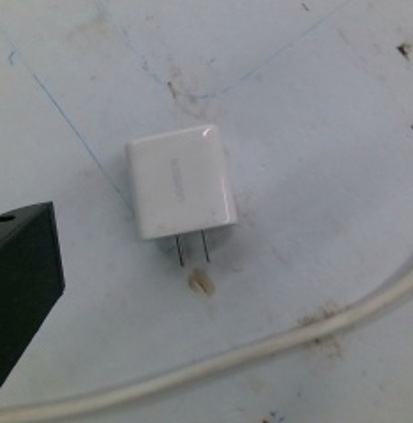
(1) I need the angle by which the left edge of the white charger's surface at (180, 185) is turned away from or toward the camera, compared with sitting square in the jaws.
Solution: 4 degrees away from the camera
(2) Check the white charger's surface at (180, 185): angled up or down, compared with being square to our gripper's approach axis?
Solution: up
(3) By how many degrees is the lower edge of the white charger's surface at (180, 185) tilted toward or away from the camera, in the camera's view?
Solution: 11 degrees toward the camera
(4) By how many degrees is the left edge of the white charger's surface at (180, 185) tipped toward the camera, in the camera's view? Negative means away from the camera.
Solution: -8
